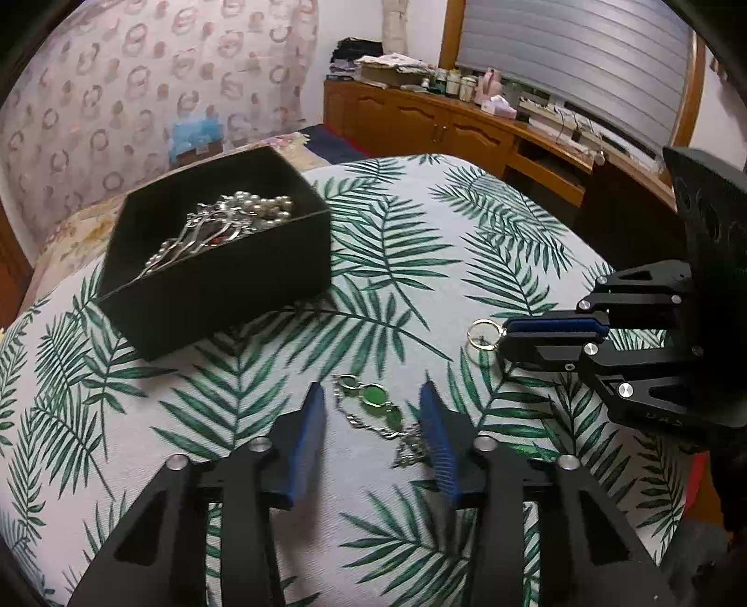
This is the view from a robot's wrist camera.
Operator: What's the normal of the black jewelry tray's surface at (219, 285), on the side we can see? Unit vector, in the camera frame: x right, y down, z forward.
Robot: (0.52, 0.69, -0.50)
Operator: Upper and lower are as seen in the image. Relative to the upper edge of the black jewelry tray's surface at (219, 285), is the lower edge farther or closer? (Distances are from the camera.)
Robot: farther
